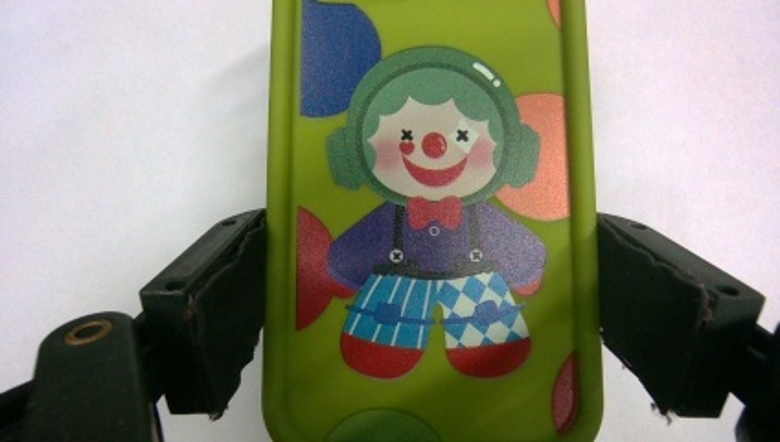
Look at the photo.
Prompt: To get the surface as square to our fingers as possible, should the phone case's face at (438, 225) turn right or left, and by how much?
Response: 0 degrees.

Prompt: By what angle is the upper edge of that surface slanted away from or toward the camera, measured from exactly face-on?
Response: Away from the camera by 5 degrees.

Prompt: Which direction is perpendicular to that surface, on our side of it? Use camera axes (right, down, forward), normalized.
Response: x=0.00, y=-0.09, z=-1.00

